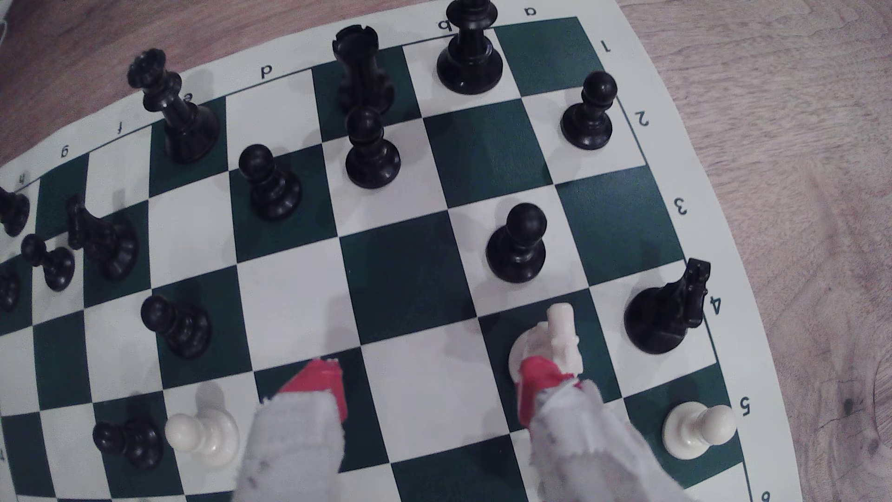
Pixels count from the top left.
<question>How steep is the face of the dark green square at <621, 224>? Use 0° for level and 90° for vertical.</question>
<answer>0 degrees</answer>
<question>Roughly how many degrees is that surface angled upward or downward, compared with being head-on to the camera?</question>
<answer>23 degrees up</answer>
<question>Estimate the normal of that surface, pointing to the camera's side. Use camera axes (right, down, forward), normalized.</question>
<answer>(-0.01, -0.34, -0.94)</answer>
